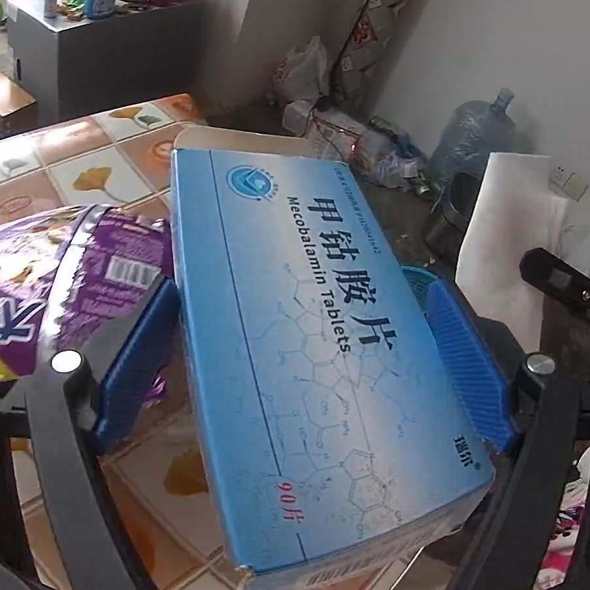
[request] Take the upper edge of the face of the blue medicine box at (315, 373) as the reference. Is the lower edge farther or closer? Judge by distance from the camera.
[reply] Closer.
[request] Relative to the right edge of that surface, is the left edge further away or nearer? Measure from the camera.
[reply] Nearer.
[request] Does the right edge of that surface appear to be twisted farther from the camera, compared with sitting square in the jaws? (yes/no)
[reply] Yes.
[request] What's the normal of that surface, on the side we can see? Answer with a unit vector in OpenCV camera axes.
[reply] x=0.20, y=-0.57, z=-0.80
